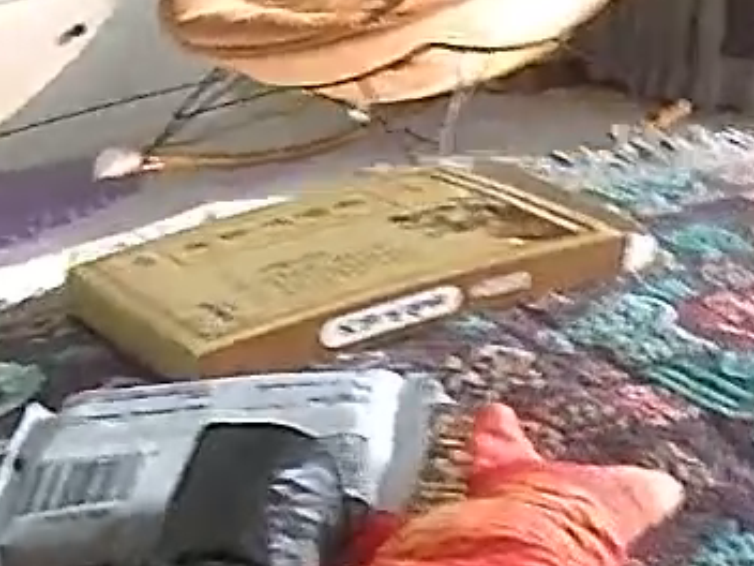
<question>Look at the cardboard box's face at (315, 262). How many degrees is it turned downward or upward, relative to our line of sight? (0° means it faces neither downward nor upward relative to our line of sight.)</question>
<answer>Up by 68 degrees</answer>
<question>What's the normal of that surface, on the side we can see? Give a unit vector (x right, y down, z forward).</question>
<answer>(-0.03, -0.92, -0.38)</answer>
